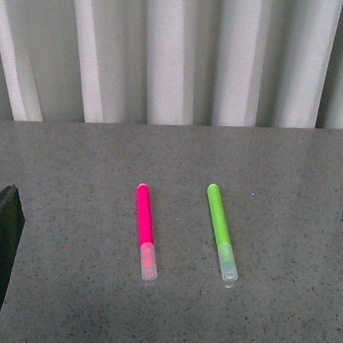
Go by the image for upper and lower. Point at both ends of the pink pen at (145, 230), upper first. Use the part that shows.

(142, 183) and (149, 280)

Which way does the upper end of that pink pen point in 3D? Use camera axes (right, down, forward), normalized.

(-0.11, -0.64, 0.76)

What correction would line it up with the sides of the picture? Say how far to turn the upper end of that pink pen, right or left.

Turn it right by 4 degrees

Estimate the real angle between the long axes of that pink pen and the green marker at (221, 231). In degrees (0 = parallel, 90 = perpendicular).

4 degrees

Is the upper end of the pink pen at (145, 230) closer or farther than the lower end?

Farther

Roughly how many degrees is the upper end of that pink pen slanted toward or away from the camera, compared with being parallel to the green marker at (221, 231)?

0 degrees

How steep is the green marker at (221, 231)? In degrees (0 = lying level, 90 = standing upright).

3 degrees

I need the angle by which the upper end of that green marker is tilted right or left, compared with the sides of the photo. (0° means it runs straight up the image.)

Left by 11 degrees

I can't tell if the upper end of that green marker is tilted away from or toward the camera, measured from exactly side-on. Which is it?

Away from the camera

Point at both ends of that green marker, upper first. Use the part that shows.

(212, 184) and (230, 280)

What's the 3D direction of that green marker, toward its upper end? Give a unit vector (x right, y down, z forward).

(-0.04, -0.64, 0.77)

